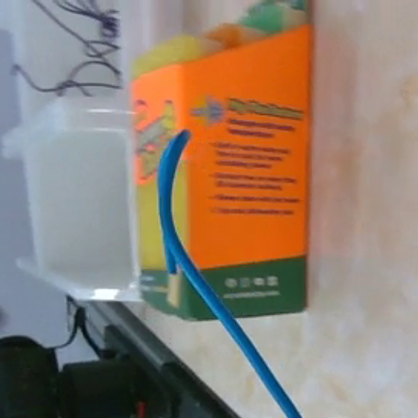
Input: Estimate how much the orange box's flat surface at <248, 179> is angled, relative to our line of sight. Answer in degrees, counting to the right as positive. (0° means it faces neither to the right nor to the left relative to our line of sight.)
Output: 27
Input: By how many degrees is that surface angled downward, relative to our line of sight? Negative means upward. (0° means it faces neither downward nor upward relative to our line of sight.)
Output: 0
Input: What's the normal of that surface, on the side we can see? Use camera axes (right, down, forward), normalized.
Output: [0.39, 0.03, -0.92]
